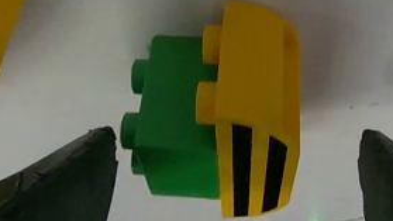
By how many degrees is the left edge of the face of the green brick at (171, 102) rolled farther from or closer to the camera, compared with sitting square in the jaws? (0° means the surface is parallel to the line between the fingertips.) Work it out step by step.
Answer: Normal (right, down, forward): (-0.13, -0.39, -0.91)
Line between the fingertips: (0.99, 0.00, -0.12)
Result: Farther by 1°.
